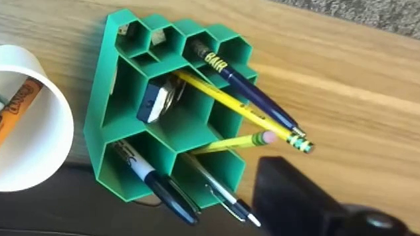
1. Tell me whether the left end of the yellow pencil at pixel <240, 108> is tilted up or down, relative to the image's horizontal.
up
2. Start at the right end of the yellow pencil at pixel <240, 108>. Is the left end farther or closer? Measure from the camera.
farther
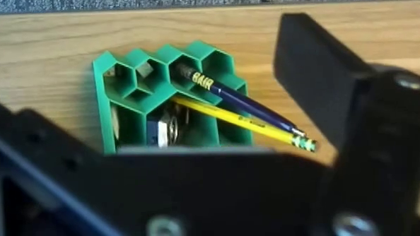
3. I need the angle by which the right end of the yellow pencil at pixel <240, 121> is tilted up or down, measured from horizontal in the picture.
down by 20°
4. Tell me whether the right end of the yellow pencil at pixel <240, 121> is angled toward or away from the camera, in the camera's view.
toward the camera
